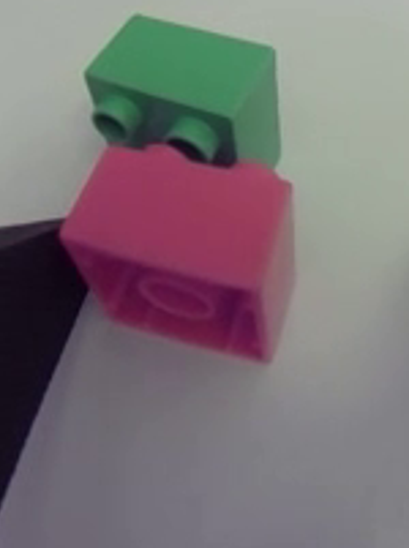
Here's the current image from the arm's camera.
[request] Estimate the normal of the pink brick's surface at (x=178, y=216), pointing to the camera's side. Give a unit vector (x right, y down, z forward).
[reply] x=-0.15, y=-0.43, z=-0.89
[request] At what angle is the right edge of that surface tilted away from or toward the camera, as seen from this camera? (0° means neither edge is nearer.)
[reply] 12 degrees toward
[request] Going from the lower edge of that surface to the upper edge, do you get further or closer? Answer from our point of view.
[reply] further
